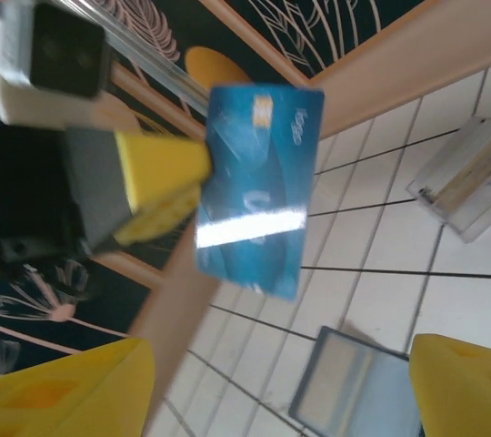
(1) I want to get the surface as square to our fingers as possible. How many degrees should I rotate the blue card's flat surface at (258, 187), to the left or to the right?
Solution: Turn it 28 degrees to the right
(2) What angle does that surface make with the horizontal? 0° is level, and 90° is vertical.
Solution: 49 degrees
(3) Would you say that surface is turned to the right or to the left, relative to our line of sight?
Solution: To the left
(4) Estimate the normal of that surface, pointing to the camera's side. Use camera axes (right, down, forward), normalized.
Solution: x=-0.51, y=0.08, z=-0.85
